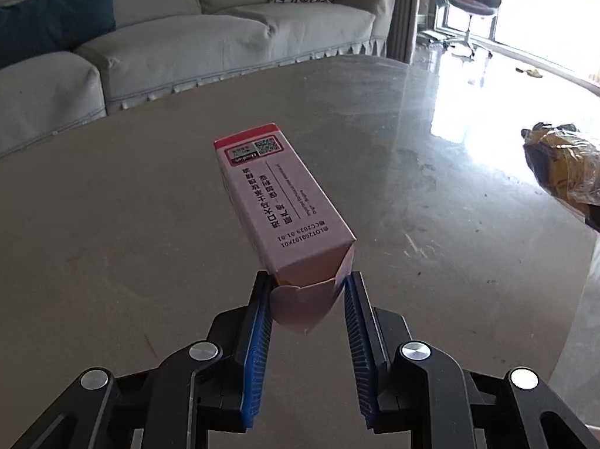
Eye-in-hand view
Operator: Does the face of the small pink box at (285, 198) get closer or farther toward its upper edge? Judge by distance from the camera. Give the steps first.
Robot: Normal (right, down, forward): x=-0.02, y=-0.55, z=-0.84
Result: farther
